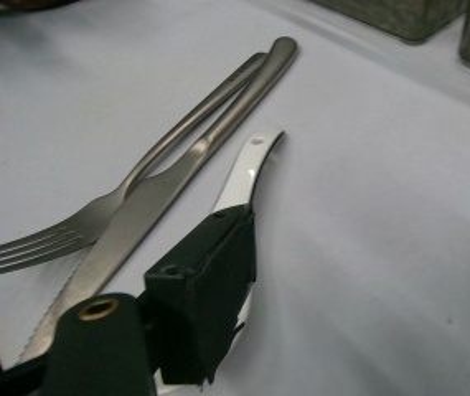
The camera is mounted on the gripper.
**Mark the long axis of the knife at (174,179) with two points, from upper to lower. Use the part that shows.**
(297,45) and (11,357)

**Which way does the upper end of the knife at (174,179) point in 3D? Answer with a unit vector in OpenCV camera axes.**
[0.54, -0.75, 0.38]

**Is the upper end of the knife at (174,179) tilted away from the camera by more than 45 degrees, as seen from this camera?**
no

